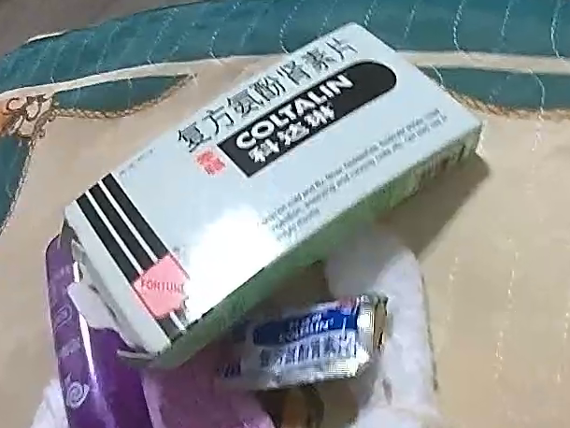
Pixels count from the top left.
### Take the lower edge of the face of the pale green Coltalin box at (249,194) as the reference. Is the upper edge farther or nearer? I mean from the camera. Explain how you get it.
Normal (right, down, forward): (-0.14, -0.56, -0.82)
Result: farther

